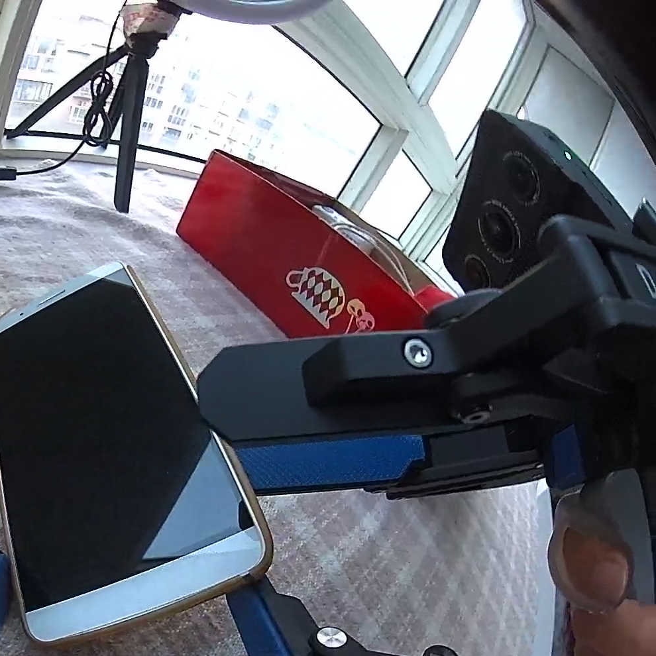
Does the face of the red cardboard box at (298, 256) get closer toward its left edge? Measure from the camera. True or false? False
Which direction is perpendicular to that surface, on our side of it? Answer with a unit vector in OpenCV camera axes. x=-0.44, y=0.10, z=-0.89
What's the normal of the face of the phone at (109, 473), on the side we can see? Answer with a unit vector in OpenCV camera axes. x=0.03, y=-0.65, z=-0.76
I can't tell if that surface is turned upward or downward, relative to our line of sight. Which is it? Up
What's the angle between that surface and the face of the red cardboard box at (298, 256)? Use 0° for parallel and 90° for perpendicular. 53 deg
